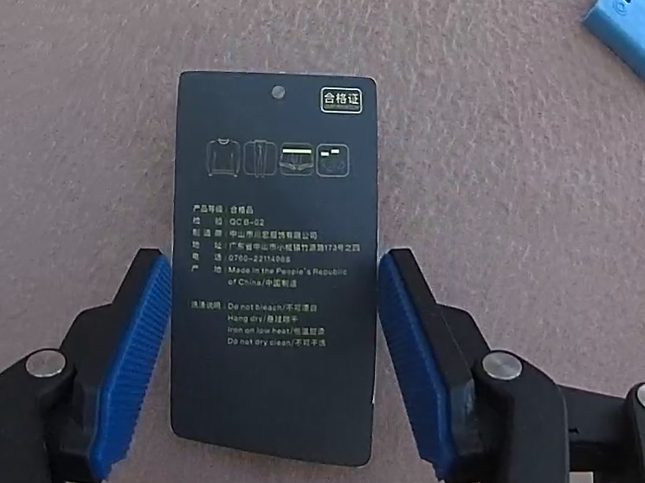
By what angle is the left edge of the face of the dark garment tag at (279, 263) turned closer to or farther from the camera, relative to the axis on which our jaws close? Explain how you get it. Normal (right, down, forward): [0.05, -0.06, -1.00]
Line between the fingertips: [1.00, -0.01, 0.10]
Result: 2 degrees farther from the camera
